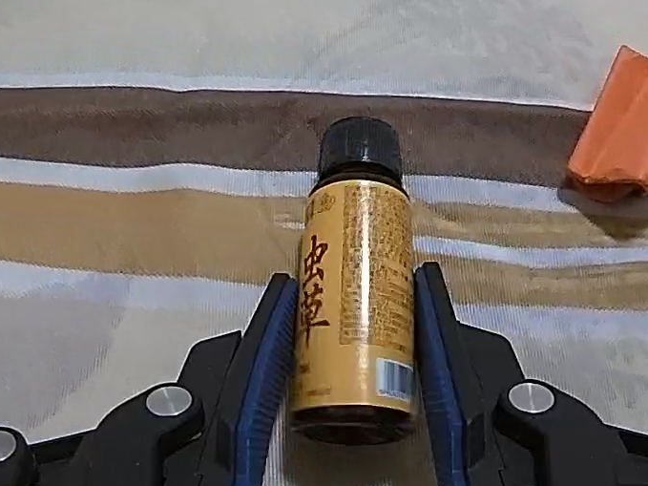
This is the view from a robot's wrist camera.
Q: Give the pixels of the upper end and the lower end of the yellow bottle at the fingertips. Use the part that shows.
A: <360, 116> and <351, 443>
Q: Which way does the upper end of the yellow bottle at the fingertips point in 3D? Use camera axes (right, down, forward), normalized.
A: [0.05, -0.87, 0.50]
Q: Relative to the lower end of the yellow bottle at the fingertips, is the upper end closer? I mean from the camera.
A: No
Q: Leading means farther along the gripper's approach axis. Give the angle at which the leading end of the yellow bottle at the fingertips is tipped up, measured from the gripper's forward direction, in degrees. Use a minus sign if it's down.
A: 35
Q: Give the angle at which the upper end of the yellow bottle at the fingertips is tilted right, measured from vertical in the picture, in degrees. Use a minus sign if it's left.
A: 1
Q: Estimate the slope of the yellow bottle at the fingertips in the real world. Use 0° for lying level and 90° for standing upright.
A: 2 degrees
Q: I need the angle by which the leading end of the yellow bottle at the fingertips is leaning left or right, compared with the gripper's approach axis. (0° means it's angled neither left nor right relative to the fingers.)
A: 2 degrees right
